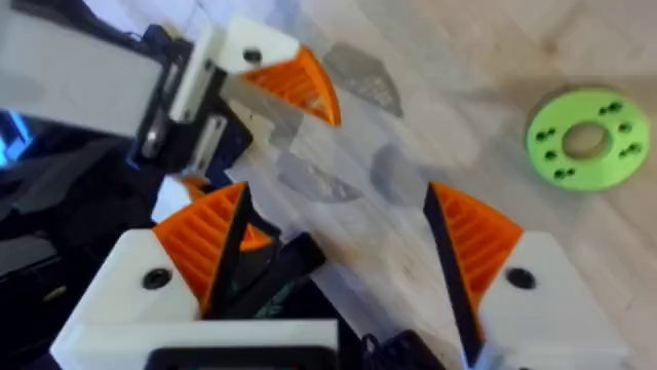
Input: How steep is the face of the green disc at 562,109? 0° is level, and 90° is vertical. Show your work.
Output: Normal (right, down, forward): [-0.40, 0.20, -0.90]
Up: [-0.39, 0.22, -0.89]
Result: 1°
